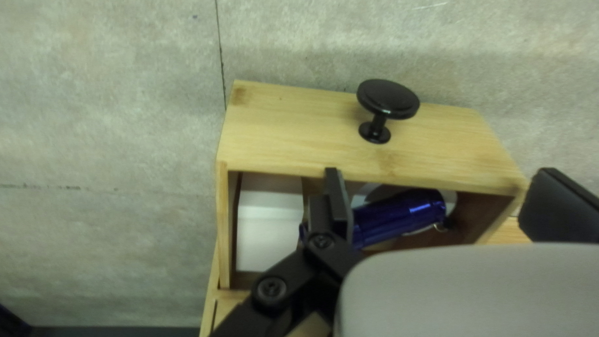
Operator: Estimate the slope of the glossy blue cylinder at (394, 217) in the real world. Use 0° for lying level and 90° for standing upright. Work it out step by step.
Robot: Ends: left (348, 234); right (443, 200)
Axis, right to left (right, down, forward): [-0.94, 0.31, -0.10]
Up: [0.02, 0.71, -0.70]
Result: 16°
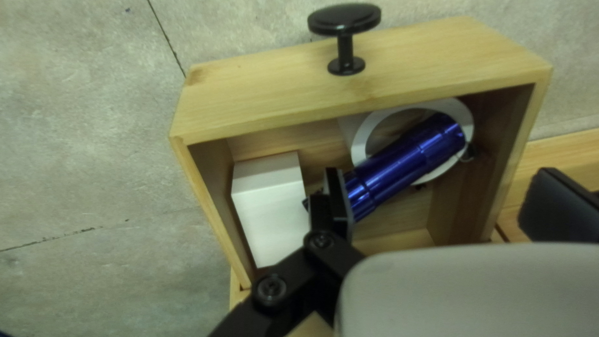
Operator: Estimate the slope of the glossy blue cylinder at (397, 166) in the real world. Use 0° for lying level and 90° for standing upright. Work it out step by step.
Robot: Ends: left (342, 204); right (458, 124)
Axis, right to left (right, down, forward): [-0.81, 0.58, 0.07]
Up: [0.12, 0.66, -0.74]
Result: 14°
